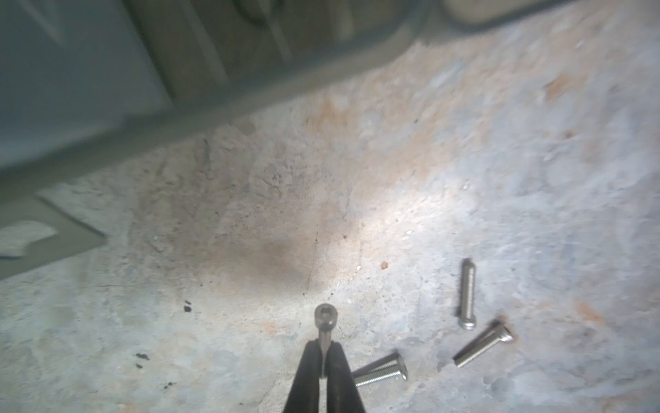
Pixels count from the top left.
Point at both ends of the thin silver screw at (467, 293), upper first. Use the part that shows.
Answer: (469, 258) and (466, 329)
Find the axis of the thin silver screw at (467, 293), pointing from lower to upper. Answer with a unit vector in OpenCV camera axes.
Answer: x=-0.17, y=-0.94, z=-0.31
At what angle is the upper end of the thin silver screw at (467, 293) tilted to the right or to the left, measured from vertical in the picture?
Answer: right by 3 degrees
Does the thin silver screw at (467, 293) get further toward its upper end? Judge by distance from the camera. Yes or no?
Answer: no
